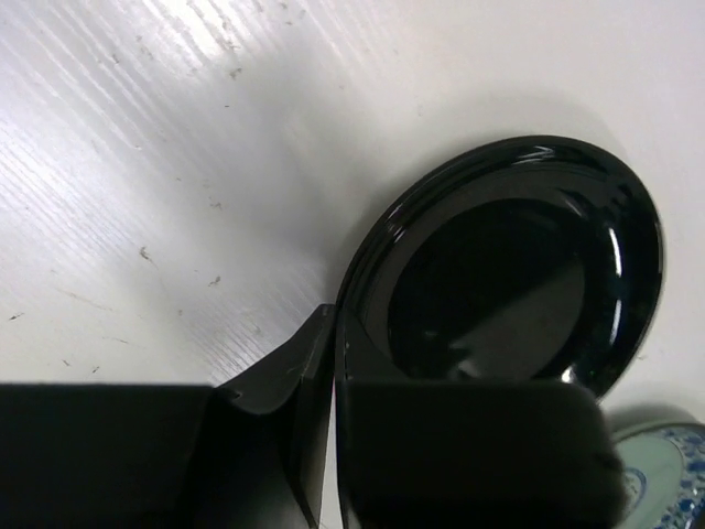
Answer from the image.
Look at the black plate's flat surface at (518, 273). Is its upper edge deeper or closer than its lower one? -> Closer
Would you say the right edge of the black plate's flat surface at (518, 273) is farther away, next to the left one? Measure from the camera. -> Yes
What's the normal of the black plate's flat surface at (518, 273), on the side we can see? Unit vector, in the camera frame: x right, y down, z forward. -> [0.21, 0.37, -0.91]
